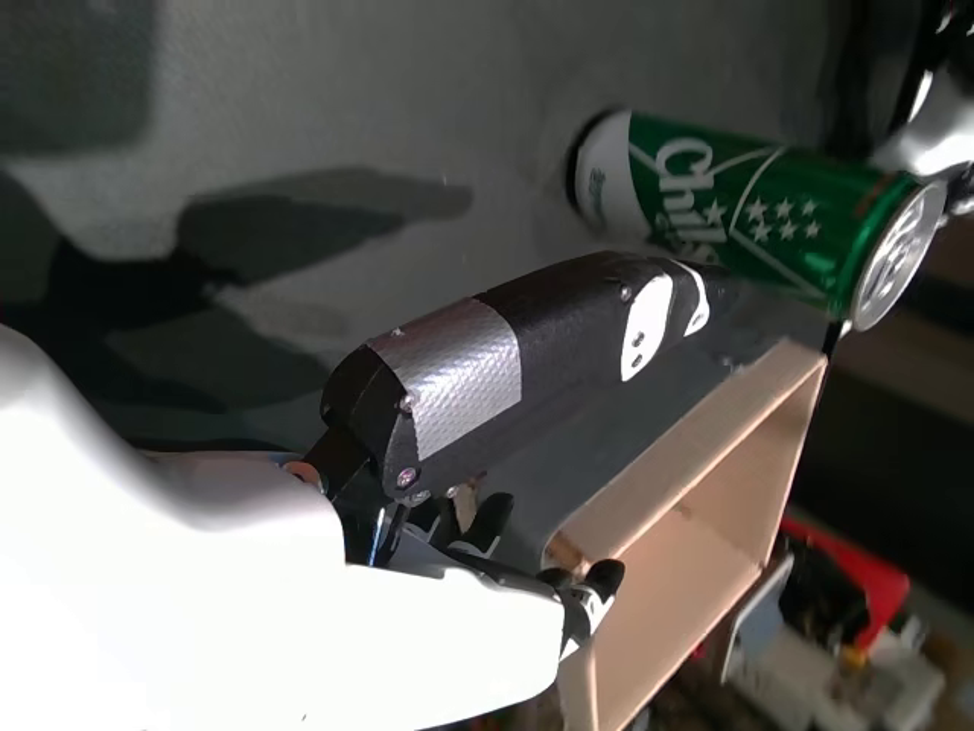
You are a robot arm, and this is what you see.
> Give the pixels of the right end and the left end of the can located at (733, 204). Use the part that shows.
(919, 264) and (572, 152)
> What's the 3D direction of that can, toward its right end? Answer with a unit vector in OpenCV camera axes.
x=0.63, y=0.45, z=-0.63
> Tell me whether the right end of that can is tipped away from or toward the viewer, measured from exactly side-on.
toward
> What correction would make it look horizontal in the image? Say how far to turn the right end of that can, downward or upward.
turn it 18 deg up
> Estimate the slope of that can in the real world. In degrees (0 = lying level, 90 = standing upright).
89 deg
